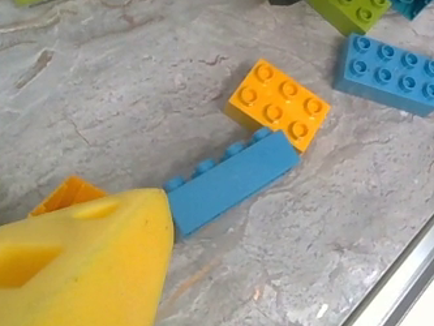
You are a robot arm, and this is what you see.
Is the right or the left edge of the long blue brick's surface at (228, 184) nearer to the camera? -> left
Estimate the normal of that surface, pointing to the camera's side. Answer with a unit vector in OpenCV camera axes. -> x=0.14, y=-0.19, z=-0.97
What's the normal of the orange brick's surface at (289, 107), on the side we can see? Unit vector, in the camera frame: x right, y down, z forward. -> x=0.10, y=-0.20, z=-0.97
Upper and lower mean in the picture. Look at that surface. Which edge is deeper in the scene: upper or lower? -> upper
